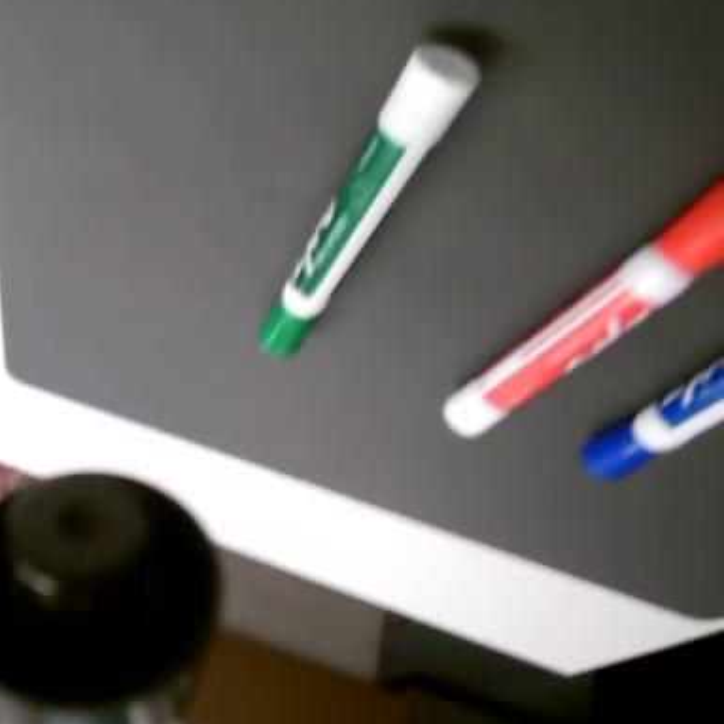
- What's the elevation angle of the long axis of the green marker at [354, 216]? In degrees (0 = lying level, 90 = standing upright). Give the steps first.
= Ends: upper [456, 50]; lower [269, 353]
Axis, lower to upper (right, down, forward): (0.44, -0.55, -0.71)
Up: (-0.13, 0.73, -0.67)
Result: 1 degree.
